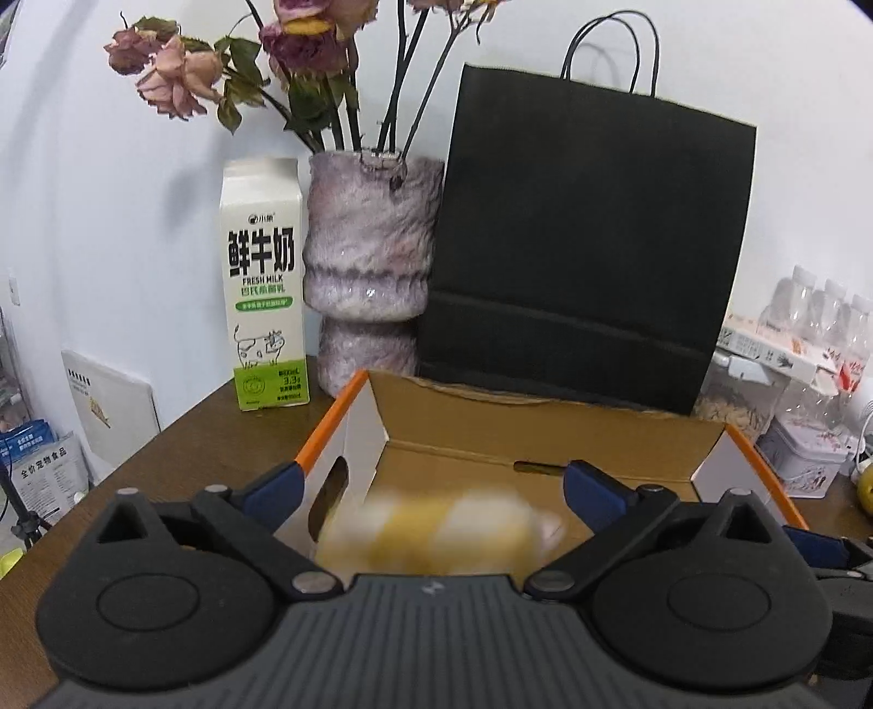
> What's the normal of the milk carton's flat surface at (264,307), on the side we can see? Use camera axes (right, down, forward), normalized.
x=0.41, y=0.39, z=-0.82
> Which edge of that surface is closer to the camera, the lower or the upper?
upper
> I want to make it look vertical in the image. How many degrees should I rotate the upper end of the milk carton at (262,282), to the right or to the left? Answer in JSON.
{"turn": "right", "degrees": 1}
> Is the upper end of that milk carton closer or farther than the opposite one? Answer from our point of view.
closer
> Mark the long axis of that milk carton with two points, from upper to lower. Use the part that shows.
(264,158) and (270,407)
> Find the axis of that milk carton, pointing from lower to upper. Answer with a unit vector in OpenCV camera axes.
x=0.09, y=-0.93, z=-0.37
